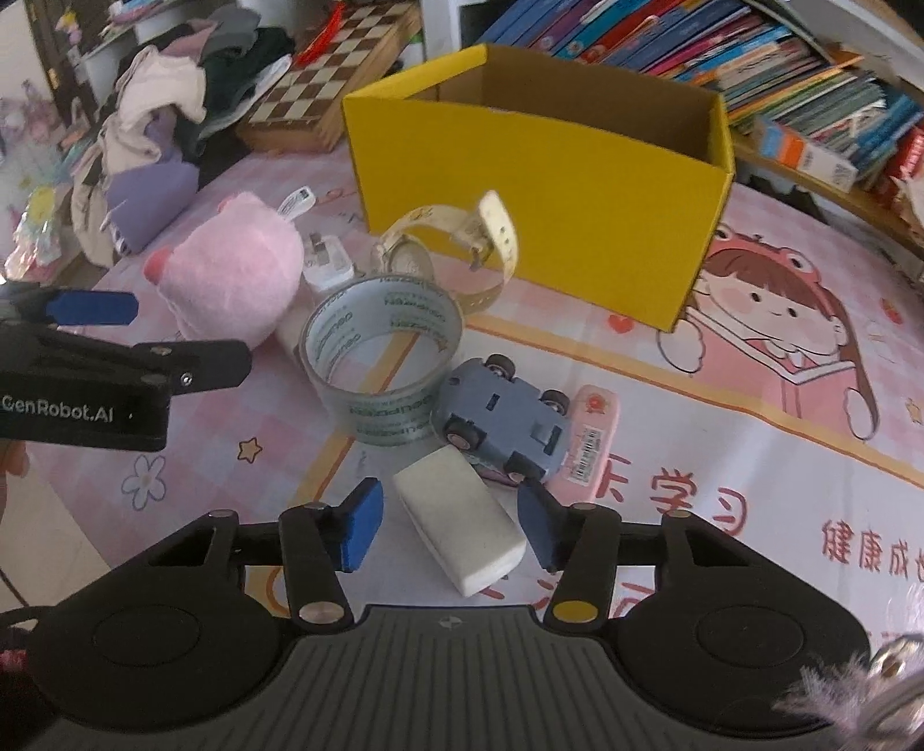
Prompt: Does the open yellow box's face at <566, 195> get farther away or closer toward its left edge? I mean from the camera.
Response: farther away

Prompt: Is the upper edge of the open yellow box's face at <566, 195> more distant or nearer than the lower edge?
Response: nearer

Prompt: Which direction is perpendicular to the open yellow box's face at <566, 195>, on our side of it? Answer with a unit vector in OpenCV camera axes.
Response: x=-0.47, y=0.73, z=-0.49

